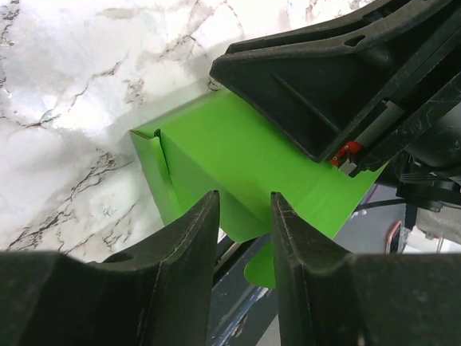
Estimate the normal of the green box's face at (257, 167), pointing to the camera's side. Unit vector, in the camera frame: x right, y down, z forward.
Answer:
[0.20, -0.55, -0.81]
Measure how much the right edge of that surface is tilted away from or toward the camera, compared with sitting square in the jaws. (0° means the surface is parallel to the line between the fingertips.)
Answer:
away by 16°
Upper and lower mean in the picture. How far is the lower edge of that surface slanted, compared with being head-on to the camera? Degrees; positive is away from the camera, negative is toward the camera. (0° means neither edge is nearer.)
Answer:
-36
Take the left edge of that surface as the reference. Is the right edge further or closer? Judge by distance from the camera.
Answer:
further
